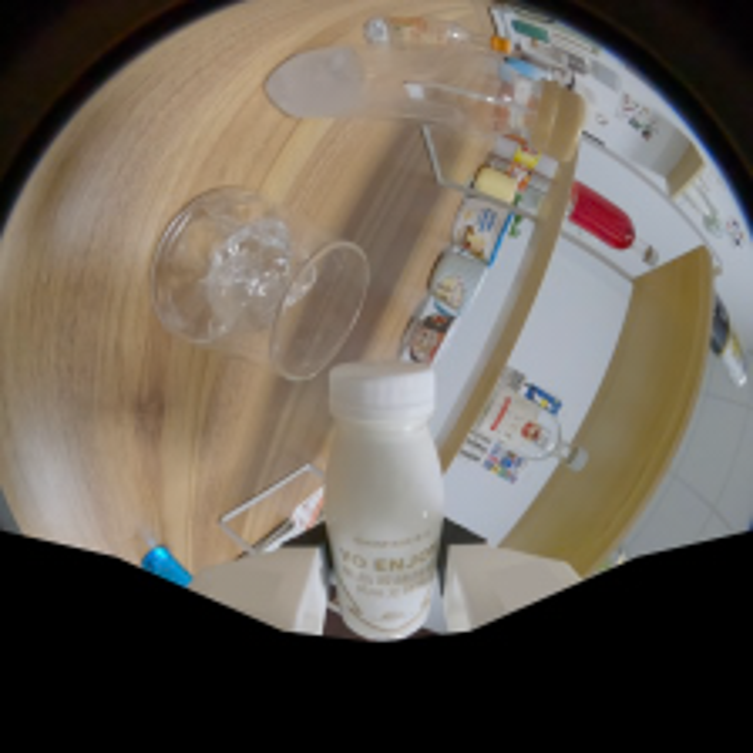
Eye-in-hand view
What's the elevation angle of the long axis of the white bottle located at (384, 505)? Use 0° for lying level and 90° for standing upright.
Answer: 27°
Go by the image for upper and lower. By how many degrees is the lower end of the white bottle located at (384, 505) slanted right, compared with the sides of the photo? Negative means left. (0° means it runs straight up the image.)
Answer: 0
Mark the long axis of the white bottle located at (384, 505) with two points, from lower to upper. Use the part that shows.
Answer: (384, 640) and (383, 364)
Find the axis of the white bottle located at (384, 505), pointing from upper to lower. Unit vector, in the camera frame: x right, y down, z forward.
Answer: (0.01, 1.00, 0.07)
